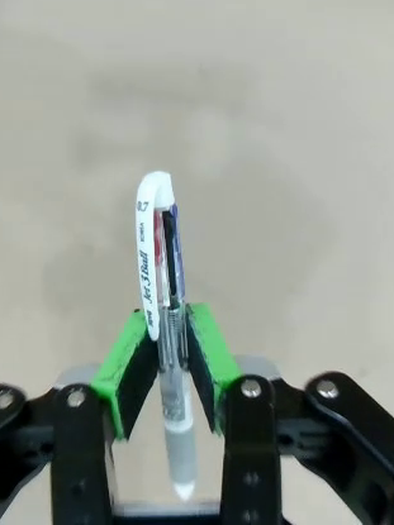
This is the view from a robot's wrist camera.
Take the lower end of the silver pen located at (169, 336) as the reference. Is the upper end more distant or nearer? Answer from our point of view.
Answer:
Nearer
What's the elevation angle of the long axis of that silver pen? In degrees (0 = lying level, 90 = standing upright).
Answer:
11°
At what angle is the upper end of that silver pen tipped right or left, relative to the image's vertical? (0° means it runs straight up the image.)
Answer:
7° left
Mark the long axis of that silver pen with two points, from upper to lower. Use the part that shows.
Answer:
(150, 173) and (188, 498)
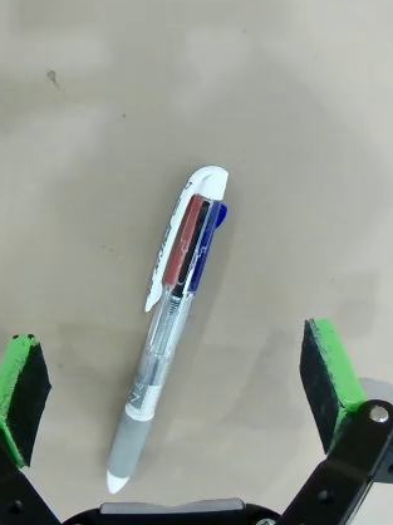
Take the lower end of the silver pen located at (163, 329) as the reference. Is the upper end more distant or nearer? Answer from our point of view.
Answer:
Nearer
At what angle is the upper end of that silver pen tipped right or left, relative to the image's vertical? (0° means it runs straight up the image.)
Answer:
16° right
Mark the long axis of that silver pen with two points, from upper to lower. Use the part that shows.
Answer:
(209, 164) and (114, 493)
